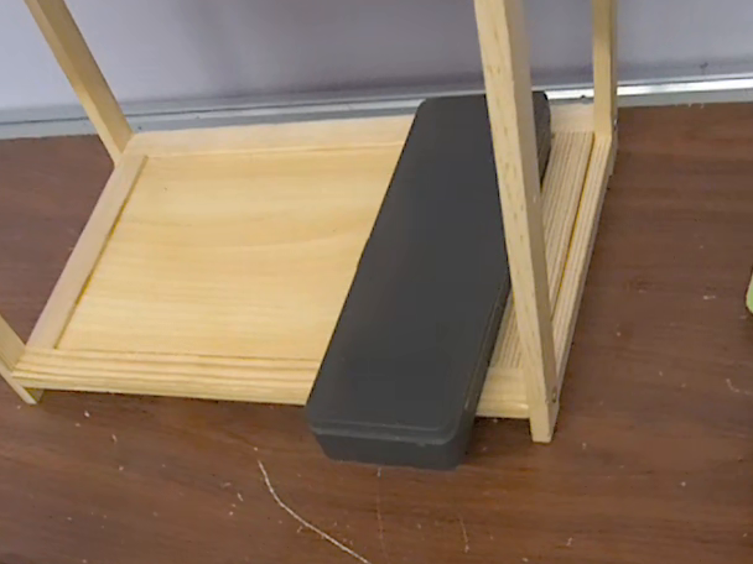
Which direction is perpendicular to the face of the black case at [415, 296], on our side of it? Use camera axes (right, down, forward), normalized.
(-0.25, -0.73, -0.63)

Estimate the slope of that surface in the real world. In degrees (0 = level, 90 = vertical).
0 degrees

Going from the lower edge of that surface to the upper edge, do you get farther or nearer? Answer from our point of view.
farther

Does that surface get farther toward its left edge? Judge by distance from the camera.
yes

